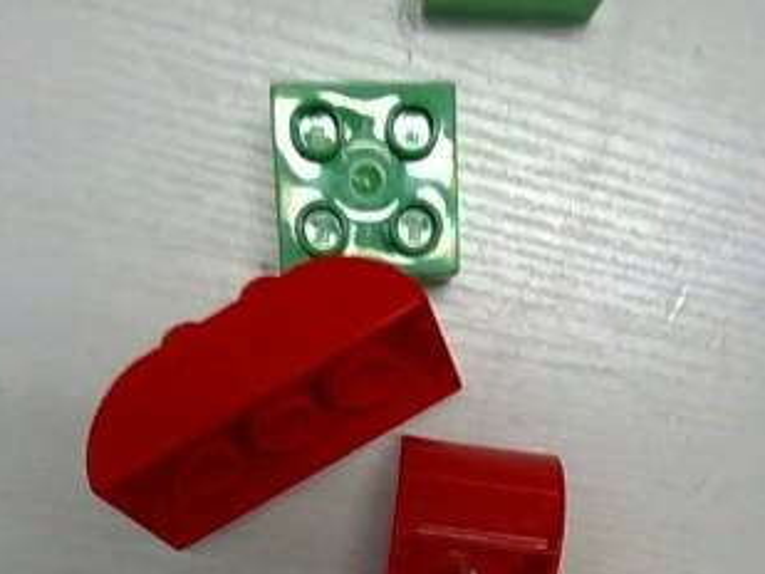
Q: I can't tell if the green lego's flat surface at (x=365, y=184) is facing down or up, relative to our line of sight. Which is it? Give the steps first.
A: Normal (right, down, forward): x=0.05, y=-0.10, z=-0.99
Result: Up
